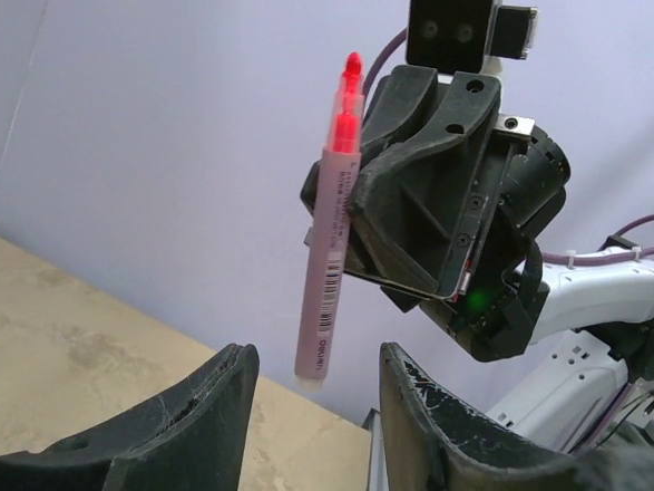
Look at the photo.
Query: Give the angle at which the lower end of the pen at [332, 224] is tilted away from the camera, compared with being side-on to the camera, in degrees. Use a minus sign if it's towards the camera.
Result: 15
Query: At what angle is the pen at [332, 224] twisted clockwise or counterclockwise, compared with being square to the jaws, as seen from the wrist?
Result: 9 deg clockwise
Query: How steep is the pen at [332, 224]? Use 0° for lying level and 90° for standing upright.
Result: 71 deg
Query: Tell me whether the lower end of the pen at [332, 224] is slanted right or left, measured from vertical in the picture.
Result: left
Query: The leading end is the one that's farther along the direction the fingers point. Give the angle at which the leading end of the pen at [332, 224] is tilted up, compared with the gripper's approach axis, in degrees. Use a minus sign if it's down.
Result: 61
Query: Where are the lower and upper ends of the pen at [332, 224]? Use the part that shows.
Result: [309, 385] and [357, 53]
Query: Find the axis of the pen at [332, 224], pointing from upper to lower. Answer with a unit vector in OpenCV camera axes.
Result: [-0.14, 0.95, 0.27]
